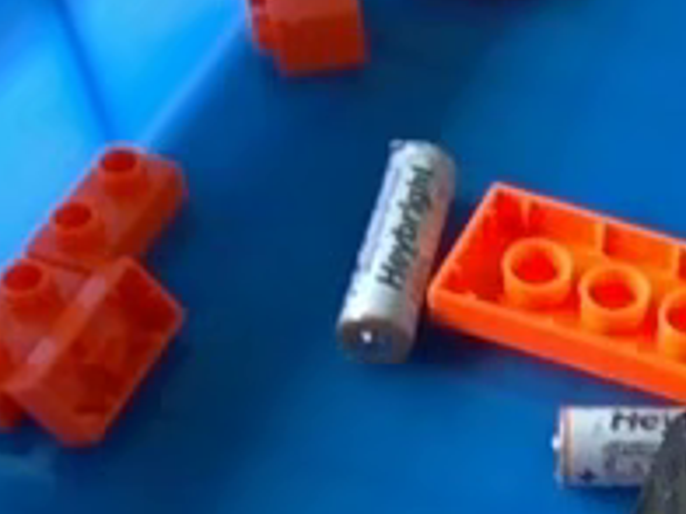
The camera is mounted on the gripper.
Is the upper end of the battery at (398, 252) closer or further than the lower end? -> Further
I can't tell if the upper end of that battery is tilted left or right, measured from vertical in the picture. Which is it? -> Right
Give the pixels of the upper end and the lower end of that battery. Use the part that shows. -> (431, 143) and (365, 361)
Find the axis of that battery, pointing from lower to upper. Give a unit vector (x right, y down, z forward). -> (0.25, -0.75, 0.61)
